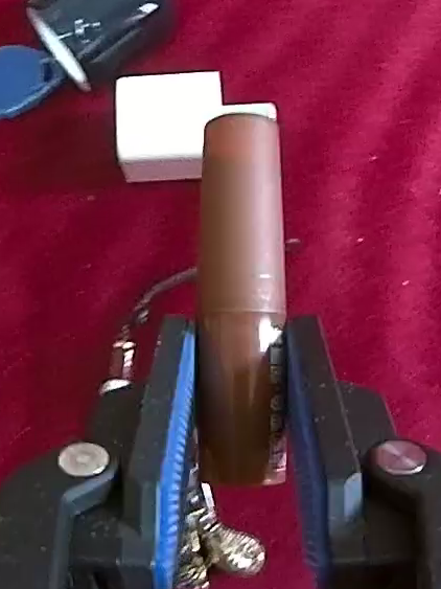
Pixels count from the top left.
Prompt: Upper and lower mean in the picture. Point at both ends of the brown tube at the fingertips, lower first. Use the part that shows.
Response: <240, 484> and <239, 114>

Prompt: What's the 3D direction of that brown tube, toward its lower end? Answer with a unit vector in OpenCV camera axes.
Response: x=-0.01, y=0.97, z=-0.23

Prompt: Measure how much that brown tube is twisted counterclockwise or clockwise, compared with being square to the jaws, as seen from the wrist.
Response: 0°

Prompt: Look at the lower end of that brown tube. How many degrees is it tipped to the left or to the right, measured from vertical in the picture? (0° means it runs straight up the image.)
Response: 0°

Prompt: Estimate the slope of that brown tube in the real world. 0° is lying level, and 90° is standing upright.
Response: 3°

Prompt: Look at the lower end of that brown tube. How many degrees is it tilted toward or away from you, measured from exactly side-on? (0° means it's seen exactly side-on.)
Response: Toward me by 14°

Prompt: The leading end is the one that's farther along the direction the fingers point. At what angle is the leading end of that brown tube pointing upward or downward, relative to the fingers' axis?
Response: Upward by 51°

